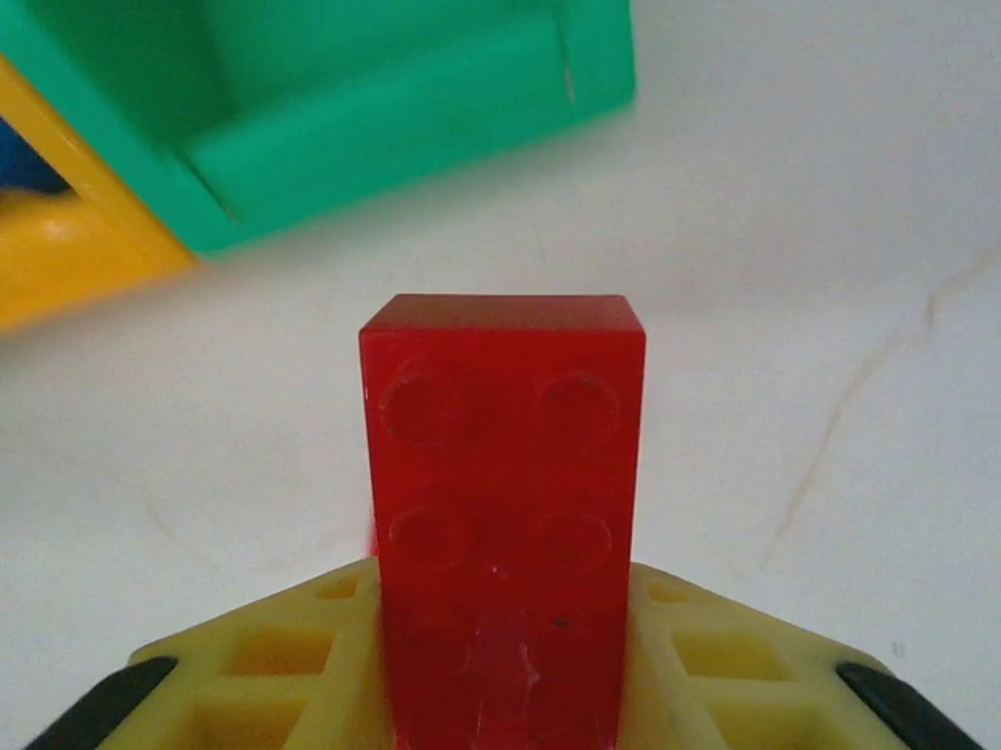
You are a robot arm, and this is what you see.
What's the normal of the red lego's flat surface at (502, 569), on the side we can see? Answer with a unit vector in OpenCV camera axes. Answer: x=-0.07, y=0.26, z=-0.96
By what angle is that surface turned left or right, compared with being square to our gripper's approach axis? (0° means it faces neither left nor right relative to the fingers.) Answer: 4 degrees left
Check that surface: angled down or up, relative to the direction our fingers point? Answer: up
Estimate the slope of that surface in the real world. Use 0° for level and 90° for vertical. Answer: 11 degrees
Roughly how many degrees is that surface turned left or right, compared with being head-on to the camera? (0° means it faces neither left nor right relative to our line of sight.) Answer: 4 degrees left
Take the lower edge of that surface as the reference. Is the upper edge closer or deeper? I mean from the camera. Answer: closer
